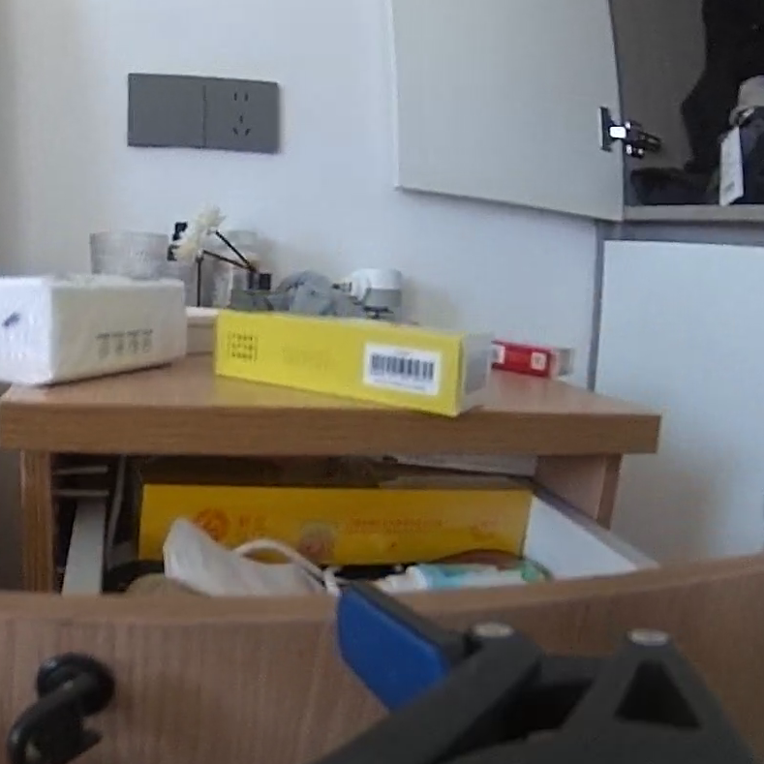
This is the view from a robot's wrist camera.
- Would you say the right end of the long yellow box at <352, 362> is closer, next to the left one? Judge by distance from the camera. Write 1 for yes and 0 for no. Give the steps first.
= Ends: right <490, 382>; left <212, 343>
Axis, left to right (right, down, forward): [0.89, 0.13, -0.43]
Result: 1
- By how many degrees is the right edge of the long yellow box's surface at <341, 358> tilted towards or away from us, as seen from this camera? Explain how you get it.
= Normal (right, down, forward): [-0.44, 0.08, -0.89]
Result: towards us by 29 degrees
